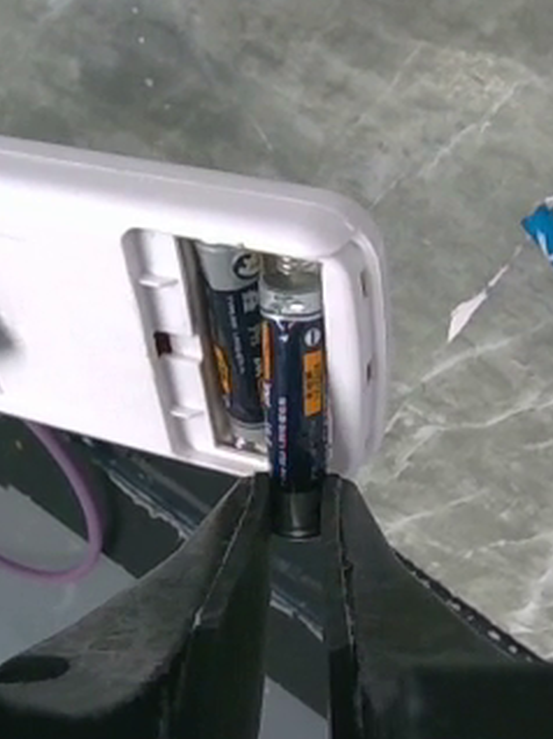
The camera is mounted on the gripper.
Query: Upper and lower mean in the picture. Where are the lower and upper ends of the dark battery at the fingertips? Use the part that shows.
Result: [302, 537] and [288, 258]
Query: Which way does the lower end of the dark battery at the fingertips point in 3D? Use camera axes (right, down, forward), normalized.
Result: x=0.05, y=0.91, z=0.42
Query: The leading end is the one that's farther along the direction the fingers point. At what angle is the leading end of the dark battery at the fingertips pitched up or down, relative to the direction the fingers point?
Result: 65° up
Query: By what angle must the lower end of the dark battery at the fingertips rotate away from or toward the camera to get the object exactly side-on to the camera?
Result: Turn it 27° toward the camera
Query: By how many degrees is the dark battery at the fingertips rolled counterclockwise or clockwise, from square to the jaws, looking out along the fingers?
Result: 1° counterclockwise
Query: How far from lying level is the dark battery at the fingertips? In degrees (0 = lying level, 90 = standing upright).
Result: 3°
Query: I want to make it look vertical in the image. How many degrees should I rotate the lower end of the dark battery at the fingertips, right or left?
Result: Turn it 3° left
